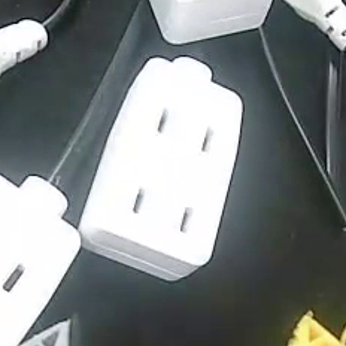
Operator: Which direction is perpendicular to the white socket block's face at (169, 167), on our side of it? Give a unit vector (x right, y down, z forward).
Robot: [0.34, -0.34, -0.88]
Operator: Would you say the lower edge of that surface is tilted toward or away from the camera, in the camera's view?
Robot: Toward
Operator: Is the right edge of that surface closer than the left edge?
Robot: No
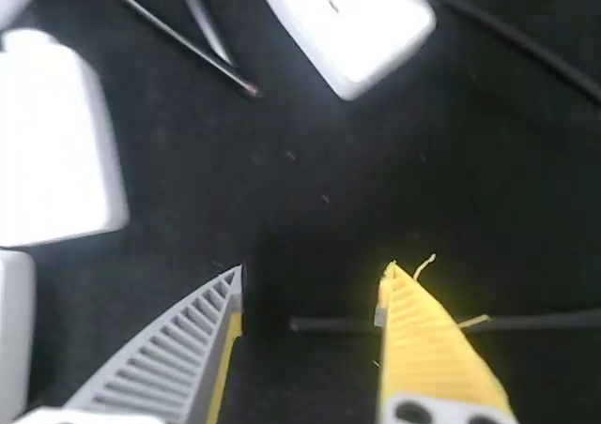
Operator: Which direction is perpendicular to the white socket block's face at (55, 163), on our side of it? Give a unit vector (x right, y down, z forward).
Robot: [0.16, 0.03, -0.99]
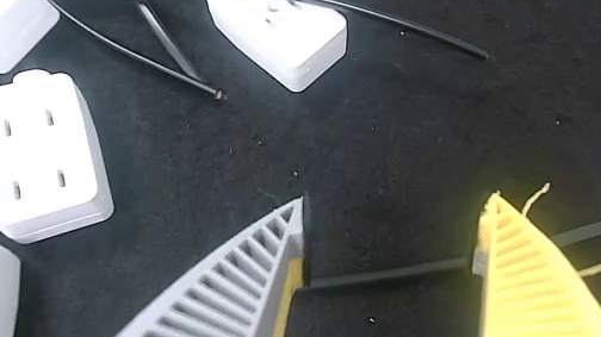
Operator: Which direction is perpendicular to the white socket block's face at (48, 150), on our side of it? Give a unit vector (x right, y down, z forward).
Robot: [0.06, -0.38, -0.92]
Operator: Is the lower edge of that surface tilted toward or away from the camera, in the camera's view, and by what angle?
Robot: 26° toward
